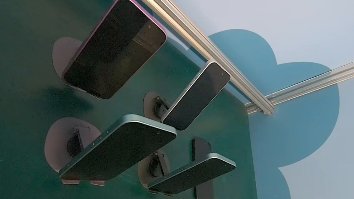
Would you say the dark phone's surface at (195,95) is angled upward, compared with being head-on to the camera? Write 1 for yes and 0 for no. 0
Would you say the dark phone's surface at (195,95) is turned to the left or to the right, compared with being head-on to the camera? to the right
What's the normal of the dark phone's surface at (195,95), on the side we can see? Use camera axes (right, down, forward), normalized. [0.35, 0.64, -0.69]
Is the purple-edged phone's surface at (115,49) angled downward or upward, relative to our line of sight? downward
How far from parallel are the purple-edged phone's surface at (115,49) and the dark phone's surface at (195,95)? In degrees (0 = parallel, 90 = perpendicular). 14°
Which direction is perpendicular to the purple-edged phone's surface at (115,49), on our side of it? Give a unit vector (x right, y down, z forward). [0.13, 0.74, -0.66]
